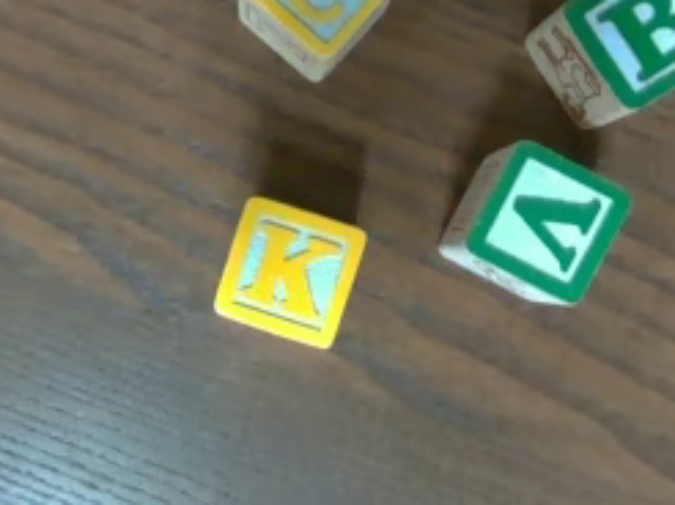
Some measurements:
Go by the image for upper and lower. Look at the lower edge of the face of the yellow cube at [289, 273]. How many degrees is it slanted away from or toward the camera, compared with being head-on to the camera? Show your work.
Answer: Normal (right, down, forward): [0.09, 0.00, -1.00]
Result: away by 1°
